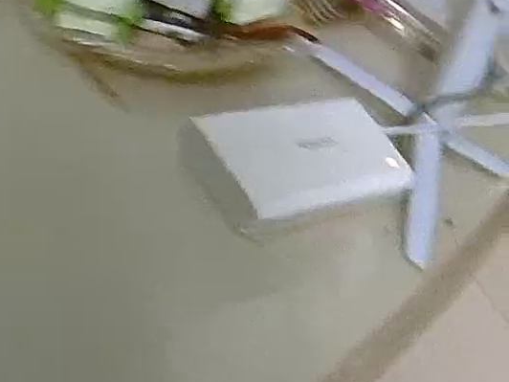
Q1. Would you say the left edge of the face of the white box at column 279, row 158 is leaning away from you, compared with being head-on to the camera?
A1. nope

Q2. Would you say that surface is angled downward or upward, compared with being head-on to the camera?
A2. up

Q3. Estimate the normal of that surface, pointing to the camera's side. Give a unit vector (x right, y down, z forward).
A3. (0.40, -0.66, -0.64)

